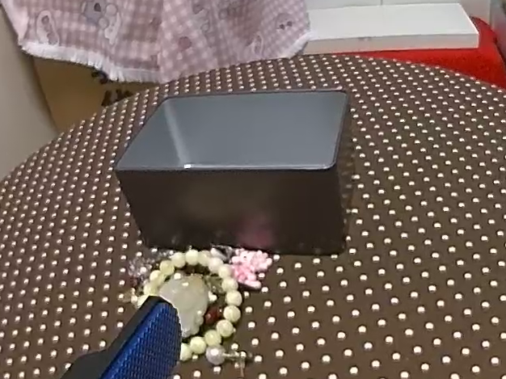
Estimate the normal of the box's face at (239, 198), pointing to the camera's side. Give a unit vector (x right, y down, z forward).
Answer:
(-0.23, 0.62, -0.75)
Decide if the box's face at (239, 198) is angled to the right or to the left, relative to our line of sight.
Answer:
To the left.
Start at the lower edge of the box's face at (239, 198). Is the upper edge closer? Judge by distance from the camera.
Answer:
Yep.
